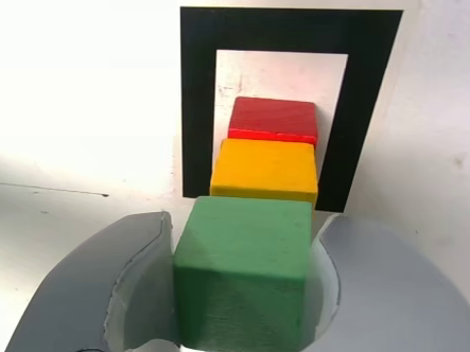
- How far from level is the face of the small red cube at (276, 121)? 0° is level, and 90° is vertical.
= 89 degrees.
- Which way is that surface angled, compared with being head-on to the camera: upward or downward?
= Up.
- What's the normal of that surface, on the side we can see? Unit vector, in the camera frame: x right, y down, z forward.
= (0.08, -0.85, -0.52)
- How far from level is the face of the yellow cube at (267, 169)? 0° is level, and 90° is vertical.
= 89 degrees.
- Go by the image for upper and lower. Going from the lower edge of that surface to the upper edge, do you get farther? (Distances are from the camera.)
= Yes.
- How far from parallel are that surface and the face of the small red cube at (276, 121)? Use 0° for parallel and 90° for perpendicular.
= 3 degrees.
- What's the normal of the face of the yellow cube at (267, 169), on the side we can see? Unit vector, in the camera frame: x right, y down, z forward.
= (0.05, -0.87, -0.49)
